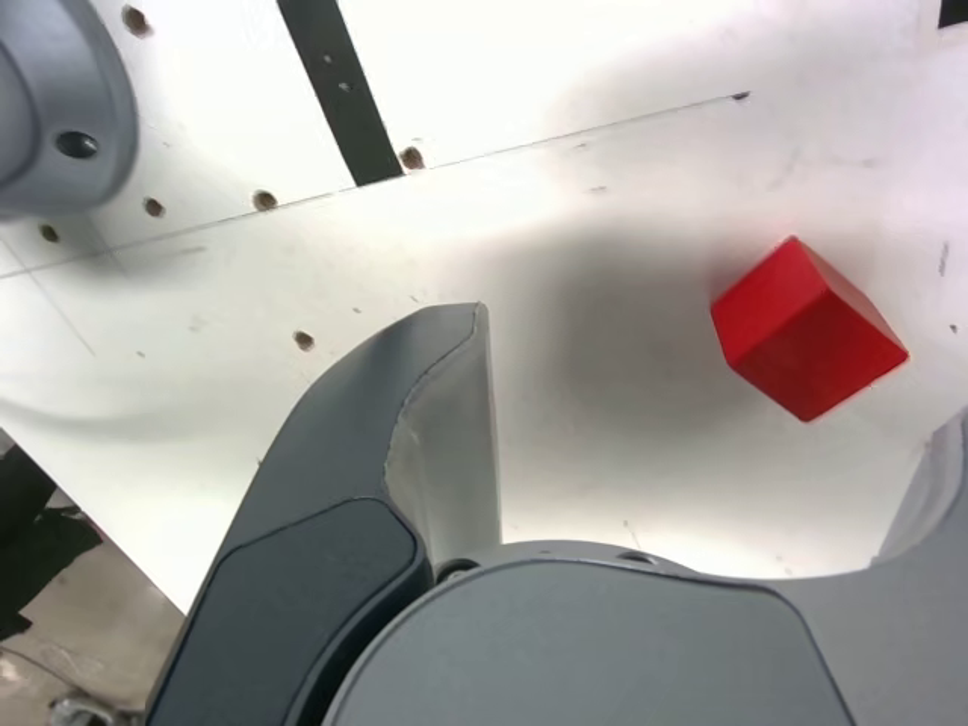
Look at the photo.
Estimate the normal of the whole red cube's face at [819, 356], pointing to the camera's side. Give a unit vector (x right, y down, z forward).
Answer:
[-0.16, 0.58, -0.80]
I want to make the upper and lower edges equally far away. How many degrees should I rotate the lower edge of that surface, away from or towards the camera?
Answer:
Turn it towards the camera by 36 deg
